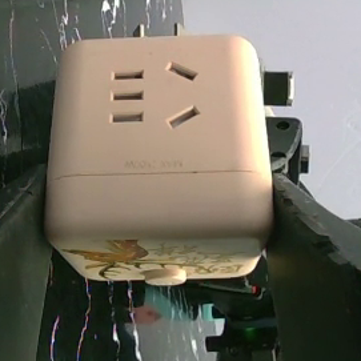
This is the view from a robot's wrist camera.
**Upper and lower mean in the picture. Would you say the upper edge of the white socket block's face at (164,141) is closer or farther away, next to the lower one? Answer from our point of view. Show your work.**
Normal (right, down, forward): x=0.01, y=-0.31, z=-0.95
Result: Farther away

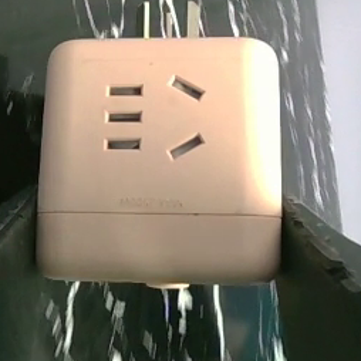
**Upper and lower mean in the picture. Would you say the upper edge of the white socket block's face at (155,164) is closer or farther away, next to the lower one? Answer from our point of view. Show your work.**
Normal (right, down, forward): x=-0.02, y=-0.17, z=-0.98
Result: Farther away

